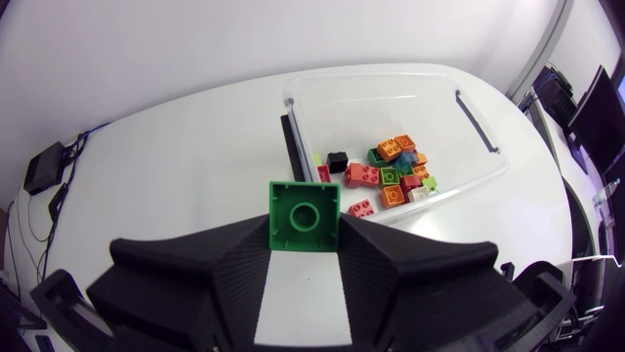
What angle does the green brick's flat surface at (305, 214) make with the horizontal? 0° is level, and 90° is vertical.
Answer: 27 deg
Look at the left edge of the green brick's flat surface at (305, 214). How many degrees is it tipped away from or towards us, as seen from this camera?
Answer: towards by 1 deg
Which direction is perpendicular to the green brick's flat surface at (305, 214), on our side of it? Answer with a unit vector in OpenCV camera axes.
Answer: [0.05, -0.02, -1.00]
